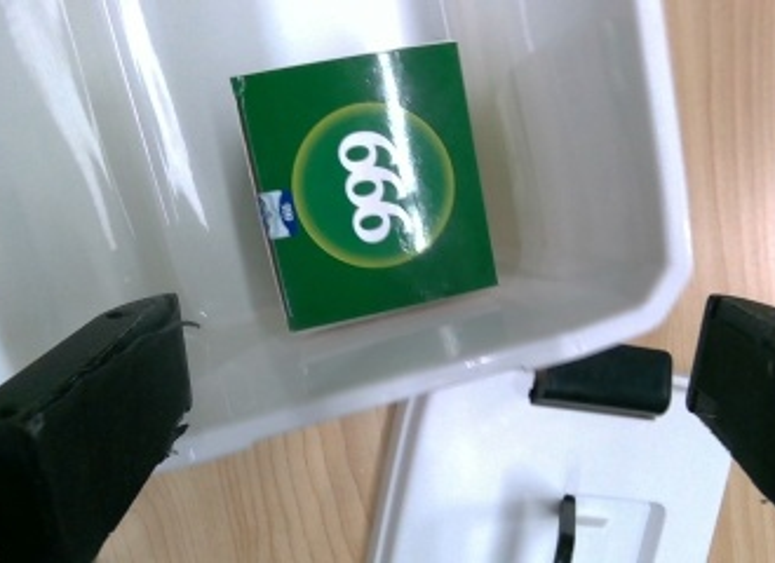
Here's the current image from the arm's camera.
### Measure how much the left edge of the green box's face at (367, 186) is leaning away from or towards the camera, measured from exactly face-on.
Towards by 5 deg

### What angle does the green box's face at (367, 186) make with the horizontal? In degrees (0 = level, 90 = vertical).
0 deg

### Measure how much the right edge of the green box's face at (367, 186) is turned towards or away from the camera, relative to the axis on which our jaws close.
Away by 8 deg

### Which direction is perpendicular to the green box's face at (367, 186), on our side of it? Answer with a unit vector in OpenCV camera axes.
[0.12, 0.13, -0.98]

